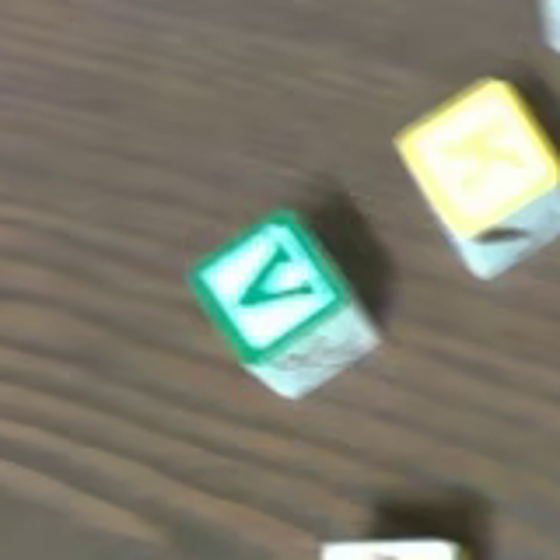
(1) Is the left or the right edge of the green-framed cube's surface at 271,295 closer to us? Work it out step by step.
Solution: Normal (right, down, forward): [-0.32, -0.31, -0.89]
Result: The right edge.
